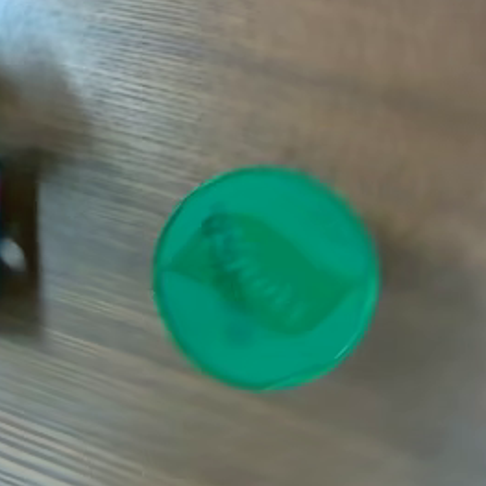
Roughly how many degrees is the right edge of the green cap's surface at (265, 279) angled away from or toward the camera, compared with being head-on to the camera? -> 5 degrees toward
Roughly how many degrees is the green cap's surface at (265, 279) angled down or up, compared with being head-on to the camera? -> 4 degrees down
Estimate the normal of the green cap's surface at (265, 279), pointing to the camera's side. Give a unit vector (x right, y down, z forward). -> (-0.12, 0.02, -0.99)
